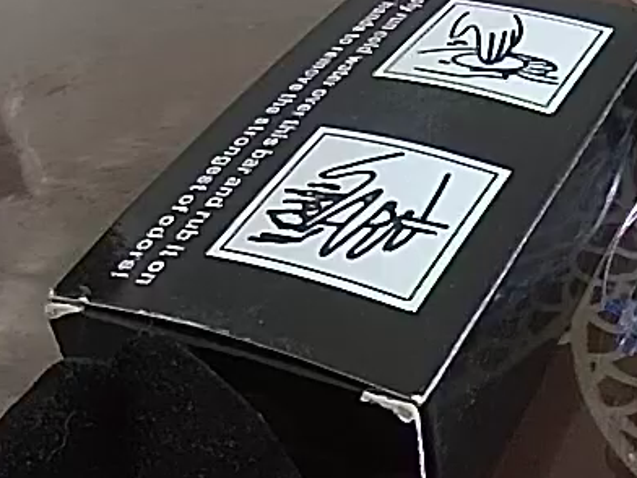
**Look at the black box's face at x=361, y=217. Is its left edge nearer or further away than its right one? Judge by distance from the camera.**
further away

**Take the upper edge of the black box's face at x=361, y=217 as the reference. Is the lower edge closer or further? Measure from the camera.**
closer

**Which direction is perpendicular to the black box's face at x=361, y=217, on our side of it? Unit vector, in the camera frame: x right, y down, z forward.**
[-0.12, -0.76, -0.64]

